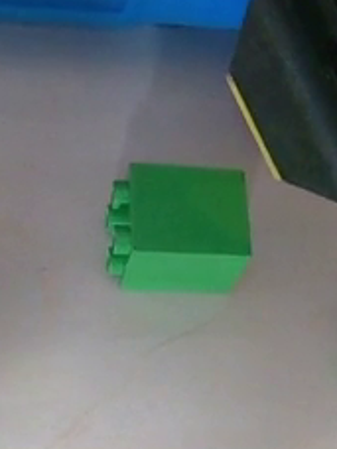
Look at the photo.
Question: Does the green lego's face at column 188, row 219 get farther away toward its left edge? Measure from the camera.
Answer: no

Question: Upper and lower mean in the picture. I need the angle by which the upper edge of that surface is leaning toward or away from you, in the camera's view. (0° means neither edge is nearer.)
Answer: away by 27 degrees

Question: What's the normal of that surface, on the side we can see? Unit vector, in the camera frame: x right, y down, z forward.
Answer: [0.17, -0.44, -0.88]

